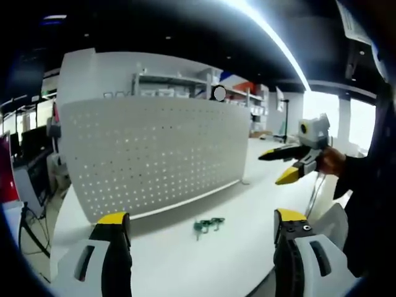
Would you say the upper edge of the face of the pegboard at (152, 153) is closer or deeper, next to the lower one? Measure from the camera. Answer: closer
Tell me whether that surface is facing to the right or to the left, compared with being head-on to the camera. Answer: right
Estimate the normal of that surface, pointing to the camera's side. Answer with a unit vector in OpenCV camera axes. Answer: x=0.57, y=0.23, z=-0.79
